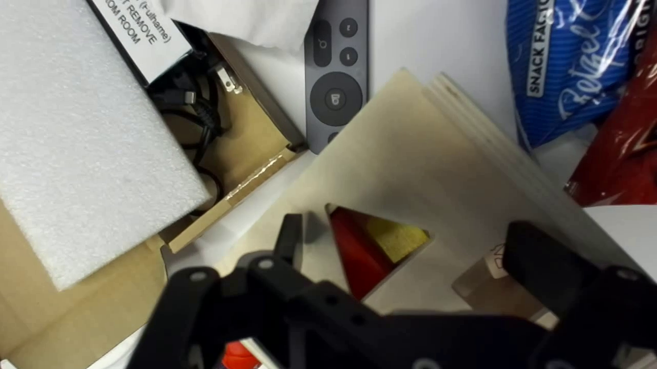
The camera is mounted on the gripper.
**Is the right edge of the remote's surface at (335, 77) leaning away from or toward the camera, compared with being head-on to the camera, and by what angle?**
7 deg toward

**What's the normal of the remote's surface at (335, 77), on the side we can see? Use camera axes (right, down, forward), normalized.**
[-0.14, 0.24, -0.96]

